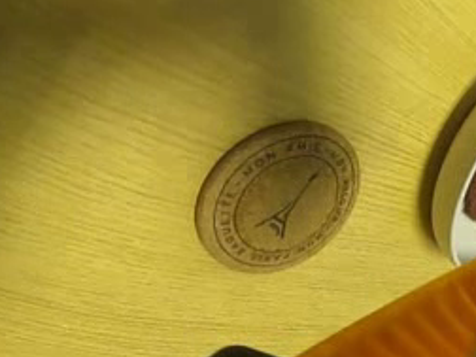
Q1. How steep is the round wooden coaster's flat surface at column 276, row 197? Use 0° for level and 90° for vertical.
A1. 1°

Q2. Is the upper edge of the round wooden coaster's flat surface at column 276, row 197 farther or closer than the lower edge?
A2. Closer

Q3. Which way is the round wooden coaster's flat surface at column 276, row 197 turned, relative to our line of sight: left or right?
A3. Right

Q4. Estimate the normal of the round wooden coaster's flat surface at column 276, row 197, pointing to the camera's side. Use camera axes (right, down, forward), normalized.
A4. [0.50, 0.50, -0.71]

